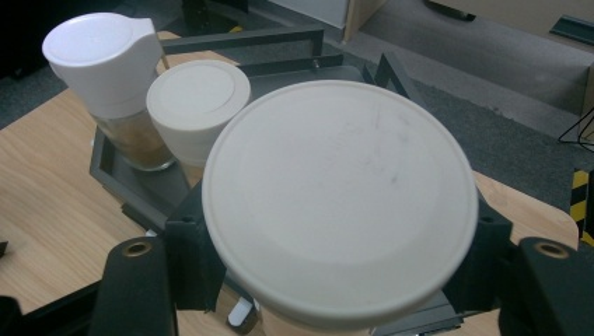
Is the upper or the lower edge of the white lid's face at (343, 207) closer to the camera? Lower.
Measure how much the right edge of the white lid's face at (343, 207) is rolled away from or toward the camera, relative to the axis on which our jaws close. Toward by 1°.
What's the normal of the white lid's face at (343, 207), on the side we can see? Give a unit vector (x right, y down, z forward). x=-0.01, y=-0.54, z=-0.84
